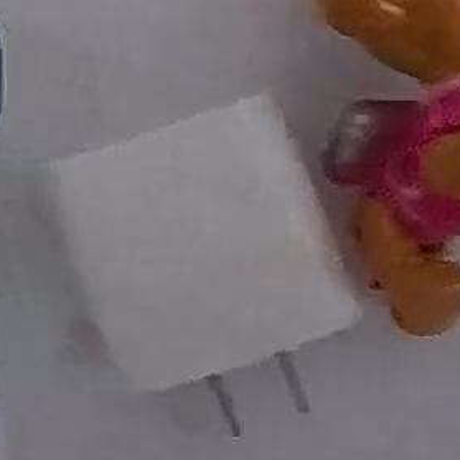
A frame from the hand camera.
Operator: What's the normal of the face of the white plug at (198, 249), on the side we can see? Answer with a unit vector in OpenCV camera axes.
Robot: x=0.05, y=0.13, z=-0.99
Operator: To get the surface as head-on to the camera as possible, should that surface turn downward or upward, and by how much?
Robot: turn it 9 degrees up
